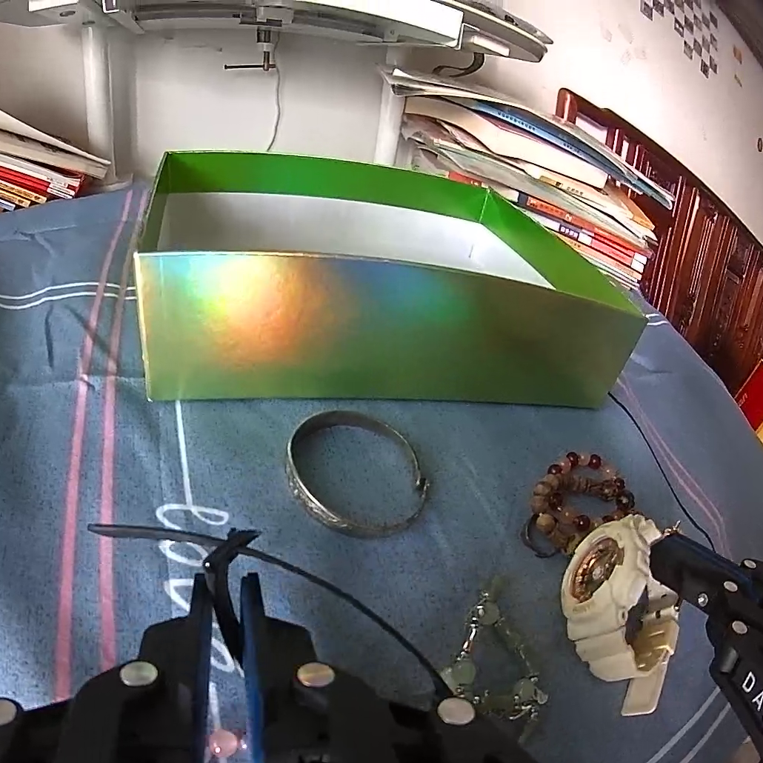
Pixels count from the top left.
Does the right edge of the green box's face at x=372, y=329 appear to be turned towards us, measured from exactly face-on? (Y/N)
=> N
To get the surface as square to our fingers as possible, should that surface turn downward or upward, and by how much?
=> Turn it upward by 37 degrees.
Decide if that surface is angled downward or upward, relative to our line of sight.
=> Downward.
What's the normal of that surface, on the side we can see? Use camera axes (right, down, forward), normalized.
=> (0.28, 0.66, -0.70)
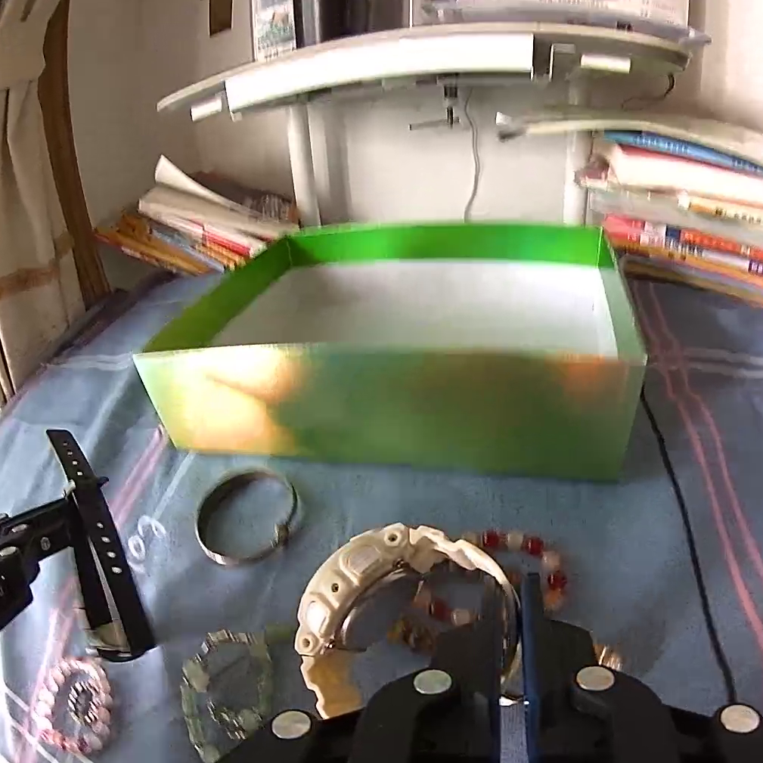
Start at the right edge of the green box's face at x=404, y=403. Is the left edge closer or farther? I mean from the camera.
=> Farther.
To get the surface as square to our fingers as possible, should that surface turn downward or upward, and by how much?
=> Turn it upward by 32 degrees.
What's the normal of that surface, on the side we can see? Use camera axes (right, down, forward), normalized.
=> (-0.29, 0.58, -0.76)
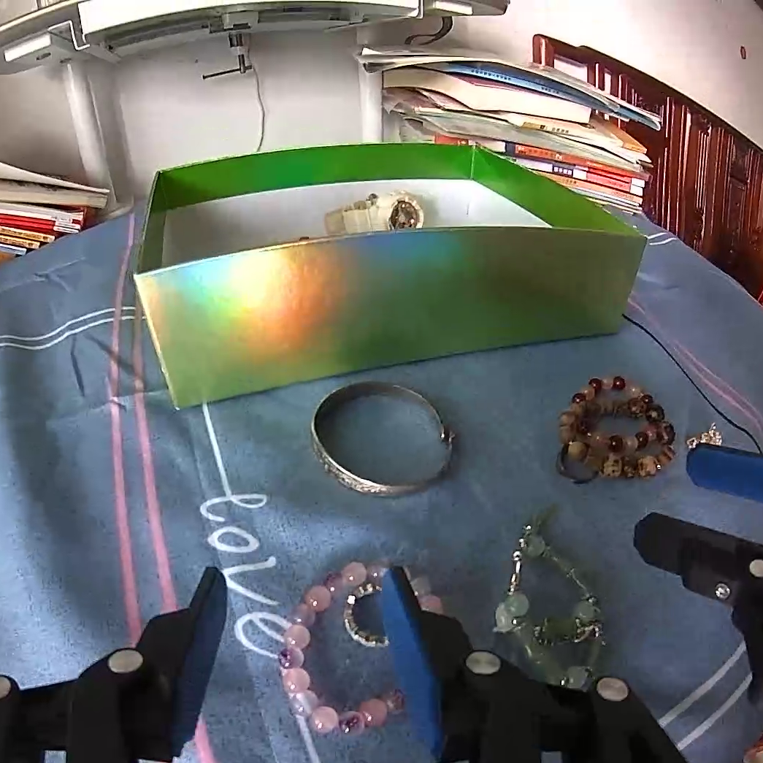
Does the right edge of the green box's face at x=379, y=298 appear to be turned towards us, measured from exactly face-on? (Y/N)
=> N
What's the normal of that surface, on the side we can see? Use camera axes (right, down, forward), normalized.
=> (0.35, 0.64, -0.68)
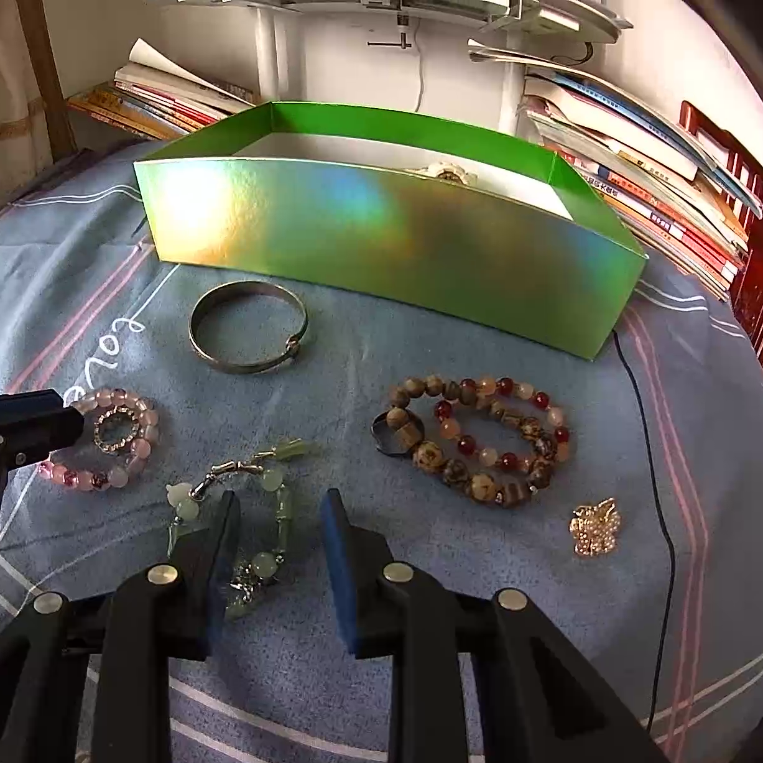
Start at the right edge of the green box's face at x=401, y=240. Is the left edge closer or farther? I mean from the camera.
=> Farther.
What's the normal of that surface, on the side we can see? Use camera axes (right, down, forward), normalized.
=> (-0.21, 0.74, -0.64)
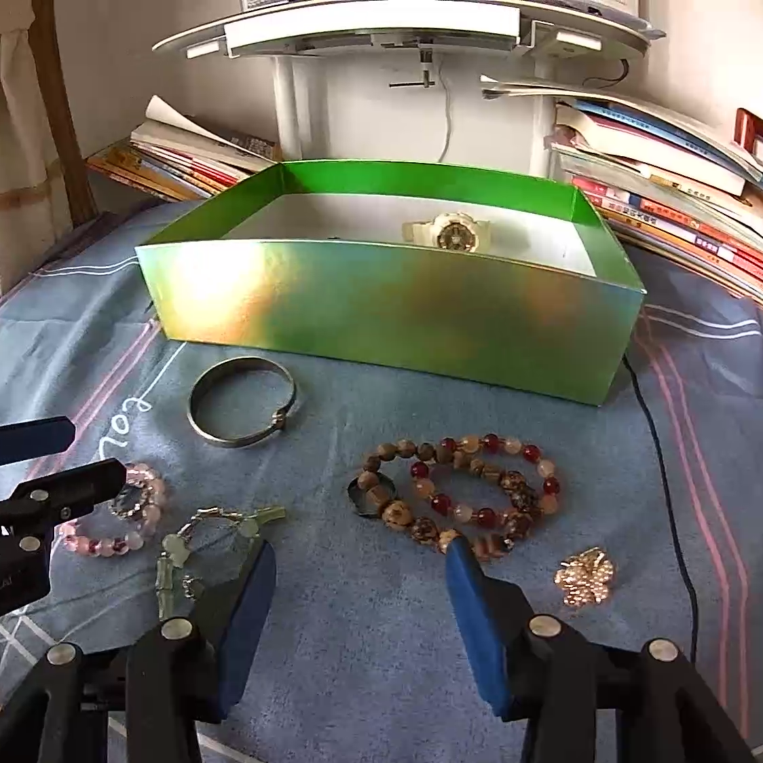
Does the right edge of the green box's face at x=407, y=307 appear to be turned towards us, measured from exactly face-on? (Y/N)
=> Y
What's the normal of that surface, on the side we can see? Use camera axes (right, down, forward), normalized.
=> (-0.25, 0.66, -0.71)
